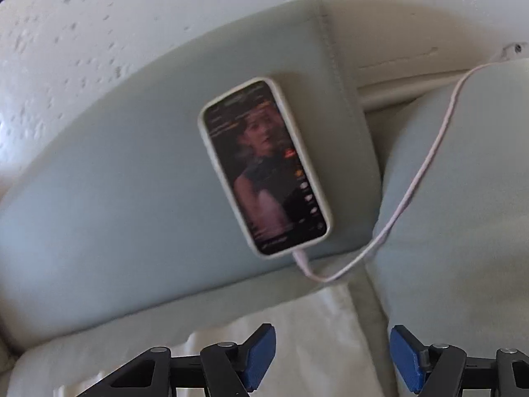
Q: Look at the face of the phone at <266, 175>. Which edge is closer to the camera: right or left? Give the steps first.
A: Normal (right, down, forward): (-0.28, 0.17, -0.95)
Result: the right edge
